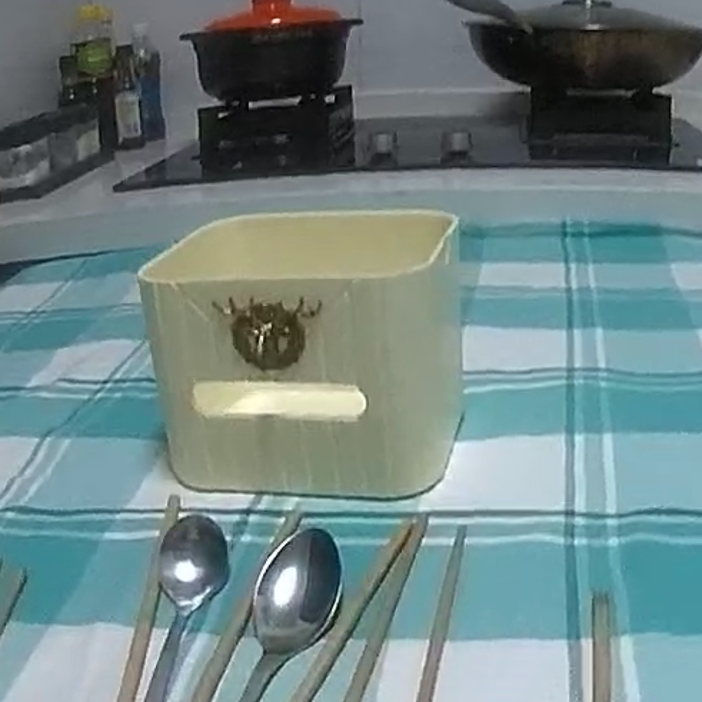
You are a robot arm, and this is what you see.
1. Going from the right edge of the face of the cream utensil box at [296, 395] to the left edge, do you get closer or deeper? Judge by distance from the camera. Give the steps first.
Normal (right, down, forward): [-0.26, 0.39, -0.89]
Result: Deeper.
